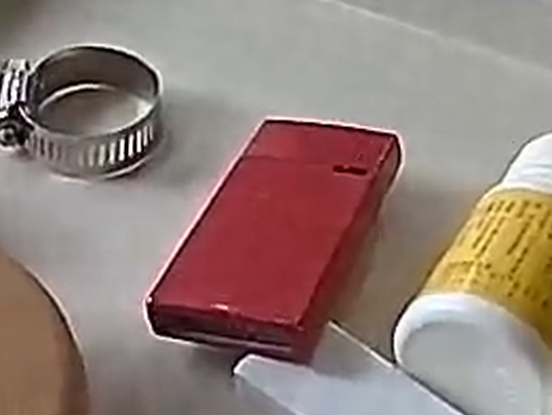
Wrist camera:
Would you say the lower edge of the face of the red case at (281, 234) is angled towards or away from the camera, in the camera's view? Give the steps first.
Normal (right, down, forward): (-0.11, -0.79, -0.61)
Result: towards the camera
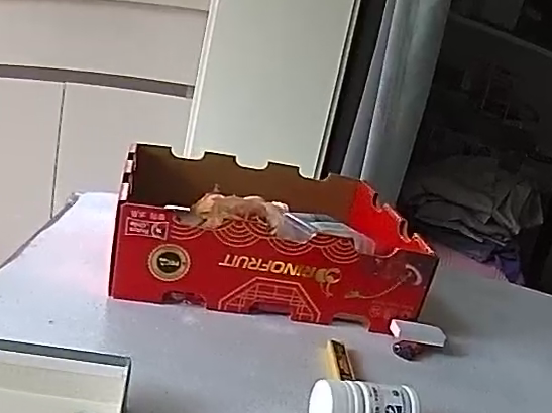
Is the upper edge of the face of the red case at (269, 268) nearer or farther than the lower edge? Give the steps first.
Normal (right, down, forward): (0.16, 0.32, -0.93)
Result: nearer
